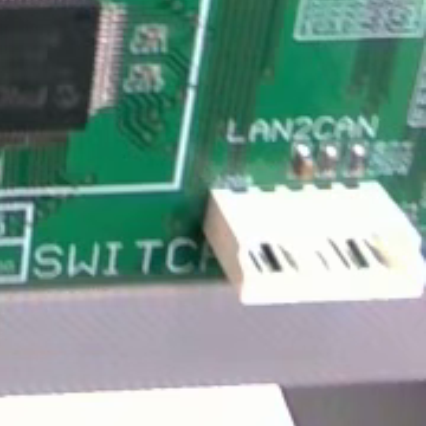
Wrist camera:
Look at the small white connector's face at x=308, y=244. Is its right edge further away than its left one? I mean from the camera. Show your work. Normal (right, down, forward): x=0.37, y=-0.23, z=-0.90
Result: Yes
